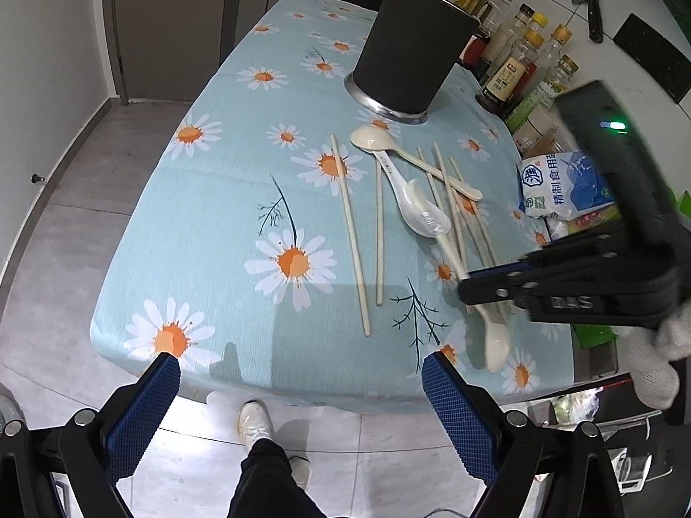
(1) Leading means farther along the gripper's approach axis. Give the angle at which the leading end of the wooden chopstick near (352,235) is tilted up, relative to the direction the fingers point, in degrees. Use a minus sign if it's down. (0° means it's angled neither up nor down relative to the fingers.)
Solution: 52
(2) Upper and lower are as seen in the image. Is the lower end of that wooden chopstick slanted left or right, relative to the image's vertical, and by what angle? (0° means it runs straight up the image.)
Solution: Right by 10°.
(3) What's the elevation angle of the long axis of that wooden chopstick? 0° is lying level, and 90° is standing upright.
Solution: 0°.
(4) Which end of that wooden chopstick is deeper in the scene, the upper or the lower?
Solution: Upper.
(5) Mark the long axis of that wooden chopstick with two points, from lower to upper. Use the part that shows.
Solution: (367,336) and (332,134)
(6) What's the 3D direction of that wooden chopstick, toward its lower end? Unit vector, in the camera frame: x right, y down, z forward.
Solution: x=0.13, y=0.90, z=-0.41
